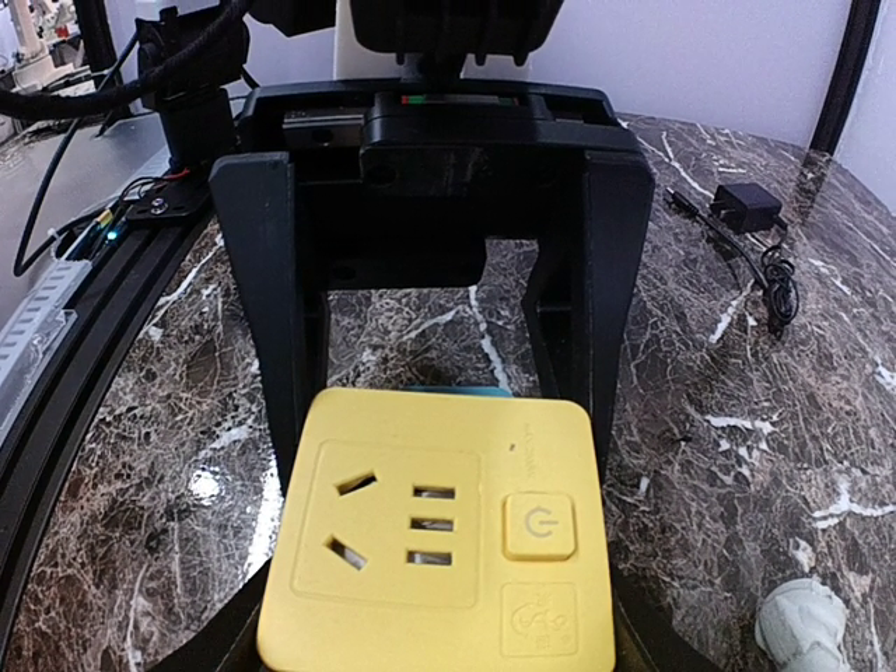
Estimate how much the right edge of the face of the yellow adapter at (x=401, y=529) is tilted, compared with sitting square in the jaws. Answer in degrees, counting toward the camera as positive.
-2

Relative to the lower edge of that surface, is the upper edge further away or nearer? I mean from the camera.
further away

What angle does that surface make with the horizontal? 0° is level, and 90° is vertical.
2 degrees

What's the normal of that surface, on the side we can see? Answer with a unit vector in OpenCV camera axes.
(0.04, -0.71, -0.70)

